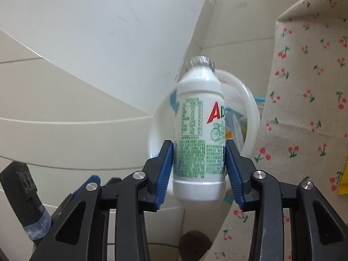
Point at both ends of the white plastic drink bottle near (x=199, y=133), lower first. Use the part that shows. (x=199, y=209) and (x=198, y=56)
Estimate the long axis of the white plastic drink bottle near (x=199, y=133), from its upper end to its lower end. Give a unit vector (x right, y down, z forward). [-0.03, 0.99, -0.16]
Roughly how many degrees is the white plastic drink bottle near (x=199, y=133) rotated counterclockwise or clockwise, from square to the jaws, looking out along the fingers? counterclockwise by 1°
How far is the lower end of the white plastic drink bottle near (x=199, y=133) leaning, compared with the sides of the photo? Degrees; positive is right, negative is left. 0
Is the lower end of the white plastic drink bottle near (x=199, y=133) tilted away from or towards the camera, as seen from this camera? towards the camera
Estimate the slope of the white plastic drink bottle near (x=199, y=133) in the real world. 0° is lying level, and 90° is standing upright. 5°
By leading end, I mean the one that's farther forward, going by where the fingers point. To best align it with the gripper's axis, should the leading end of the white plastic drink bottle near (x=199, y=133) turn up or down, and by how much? turn it down by 56°
